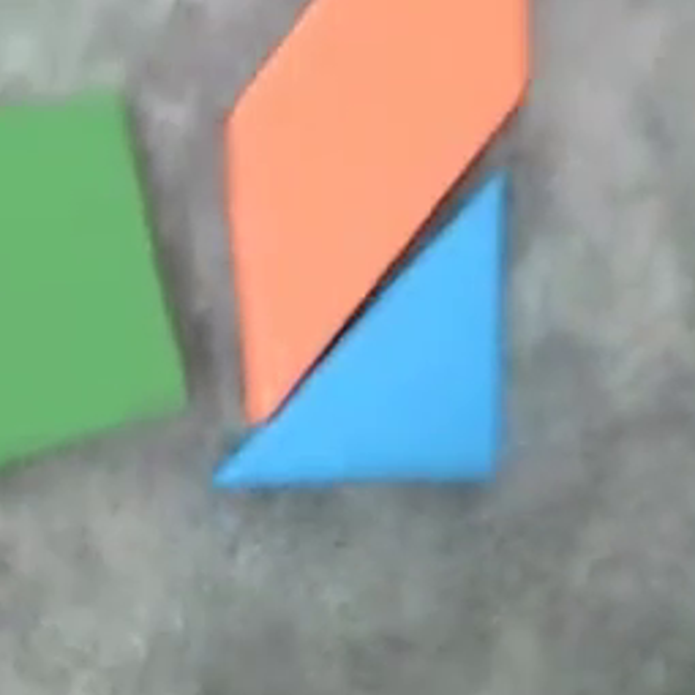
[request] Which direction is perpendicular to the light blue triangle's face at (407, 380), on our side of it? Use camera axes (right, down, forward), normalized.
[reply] [0.24, -0.06, -0.97]
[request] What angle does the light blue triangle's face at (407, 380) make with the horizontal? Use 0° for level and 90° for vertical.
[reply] 2 deg.
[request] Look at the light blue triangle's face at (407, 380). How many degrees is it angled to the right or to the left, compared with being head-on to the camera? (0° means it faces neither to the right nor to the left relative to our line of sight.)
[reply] 16 deg right.
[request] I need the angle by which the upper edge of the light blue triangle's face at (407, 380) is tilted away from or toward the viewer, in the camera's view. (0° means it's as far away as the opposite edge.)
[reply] 2 deg away.
